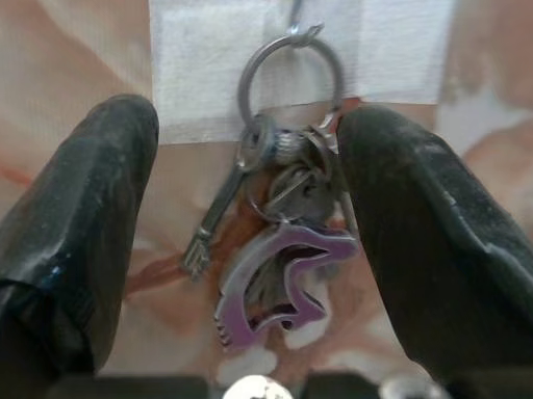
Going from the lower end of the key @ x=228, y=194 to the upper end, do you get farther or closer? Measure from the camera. Closer
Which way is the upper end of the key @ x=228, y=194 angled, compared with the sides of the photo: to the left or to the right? Right
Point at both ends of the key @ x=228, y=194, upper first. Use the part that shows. x=272, y=118 and x=182, y=273
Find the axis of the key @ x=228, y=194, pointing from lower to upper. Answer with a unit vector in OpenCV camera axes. (0.49, -0.79, -0.37)
